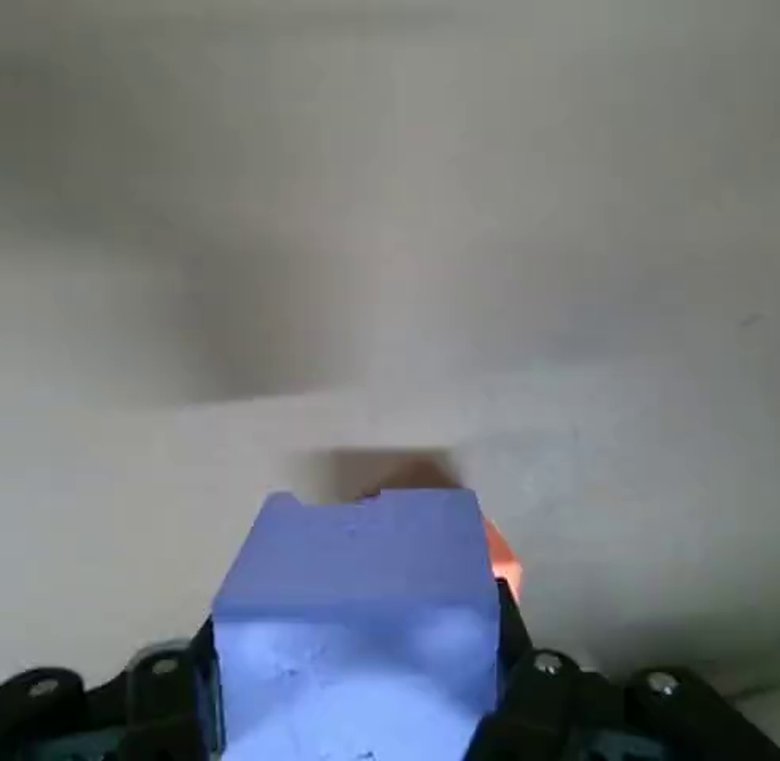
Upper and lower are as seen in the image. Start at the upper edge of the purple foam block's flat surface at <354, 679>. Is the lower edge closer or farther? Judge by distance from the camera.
Farther.
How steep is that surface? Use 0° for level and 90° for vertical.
12°.
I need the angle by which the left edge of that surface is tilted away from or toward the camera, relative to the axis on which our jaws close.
3° toward the camera.
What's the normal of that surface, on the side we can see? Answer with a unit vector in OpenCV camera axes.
(0.02, 0.10, -0.99)
